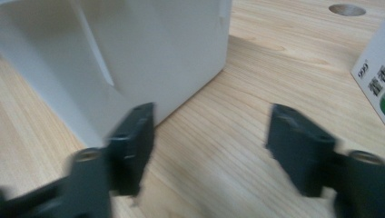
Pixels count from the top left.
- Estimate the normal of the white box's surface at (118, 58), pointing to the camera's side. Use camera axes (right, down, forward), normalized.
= (0.75, 0.45, -0.48)
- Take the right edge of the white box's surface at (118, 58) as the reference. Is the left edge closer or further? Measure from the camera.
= Closer.
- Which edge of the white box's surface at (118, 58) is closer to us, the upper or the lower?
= The upper edge.
